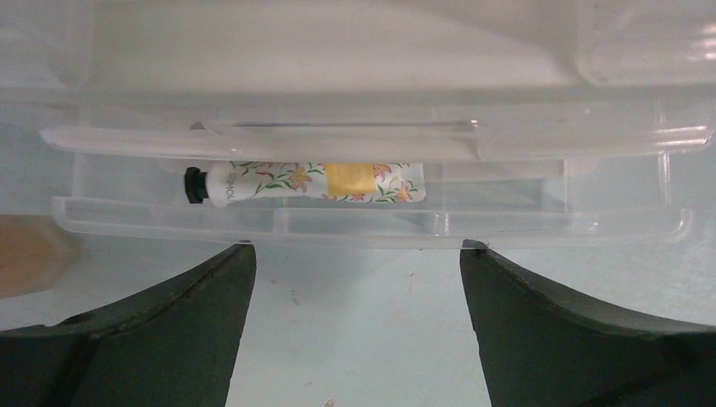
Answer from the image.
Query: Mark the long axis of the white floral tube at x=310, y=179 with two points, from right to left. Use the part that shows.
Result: x=425, y=179 and x=185, y=178
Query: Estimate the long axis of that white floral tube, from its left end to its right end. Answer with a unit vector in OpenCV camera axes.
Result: [1.00, 0.00, 0.04]
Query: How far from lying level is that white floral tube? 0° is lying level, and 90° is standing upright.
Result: 6°
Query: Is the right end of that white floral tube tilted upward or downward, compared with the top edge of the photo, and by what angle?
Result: 0°
